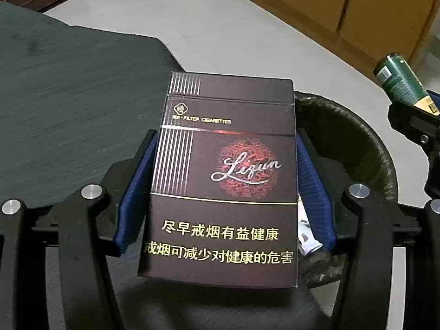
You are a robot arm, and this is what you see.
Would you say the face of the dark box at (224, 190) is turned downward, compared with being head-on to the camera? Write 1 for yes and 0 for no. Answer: 0
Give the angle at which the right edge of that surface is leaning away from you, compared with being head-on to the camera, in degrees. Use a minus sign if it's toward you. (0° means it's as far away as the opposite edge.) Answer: 0
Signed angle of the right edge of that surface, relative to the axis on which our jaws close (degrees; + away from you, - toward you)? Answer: -1
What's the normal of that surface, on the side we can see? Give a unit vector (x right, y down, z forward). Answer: x=-0.02, y=-0.34, z=-0.94
